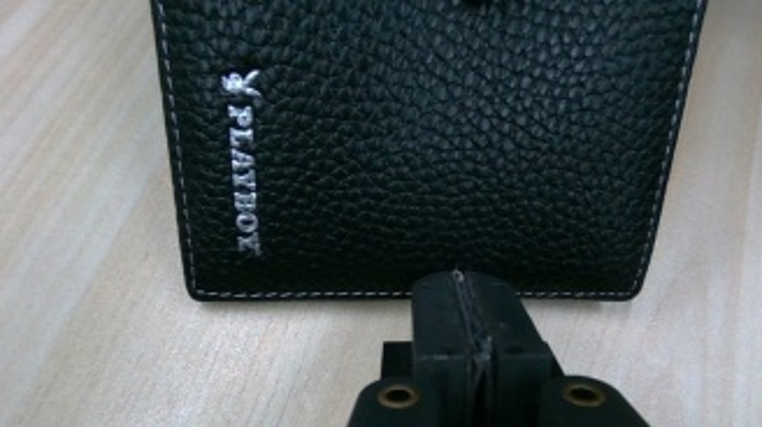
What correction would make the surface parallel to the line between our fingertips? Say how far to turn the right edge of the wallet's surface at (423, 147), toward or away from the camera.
turn it 5° toward the camera
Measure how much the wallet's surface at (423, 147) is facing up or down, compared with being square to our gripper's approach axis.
2° down
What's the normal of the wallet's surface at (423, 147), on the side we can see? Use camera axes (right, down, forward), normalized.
x=0.02, y=0.20, z=-0.98
